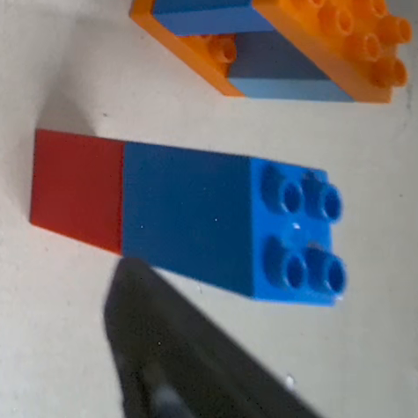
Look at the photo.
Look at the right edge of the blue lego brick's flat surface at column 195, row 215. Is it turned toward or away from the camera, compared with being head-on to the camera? Toward the camera
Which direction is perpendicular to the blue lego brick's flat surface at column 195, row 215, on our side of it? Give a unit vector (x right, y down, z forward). (-0.56, -0.01, -0.83)
